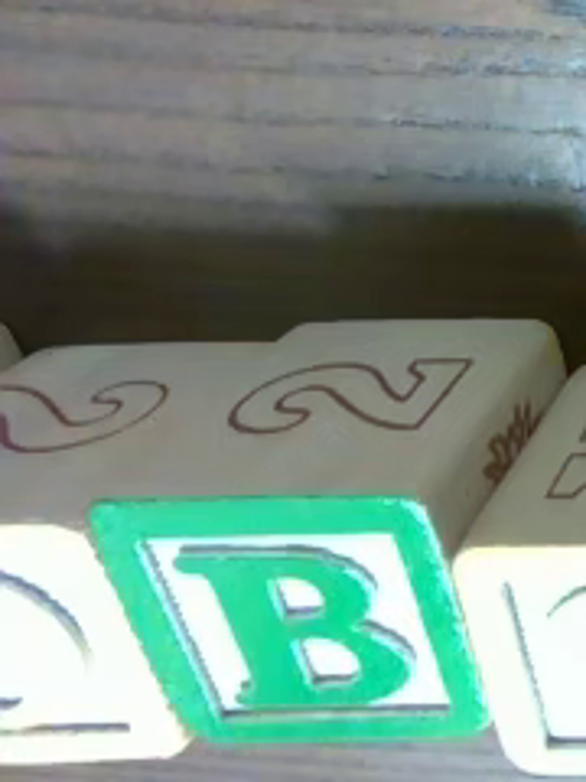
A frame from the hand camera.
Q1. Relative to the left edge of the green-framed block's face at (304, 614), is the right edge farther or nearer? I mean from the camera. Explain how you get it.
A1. Normal (right, down, forward): [-0.51, 0.50, -0.70]
Result: nearer

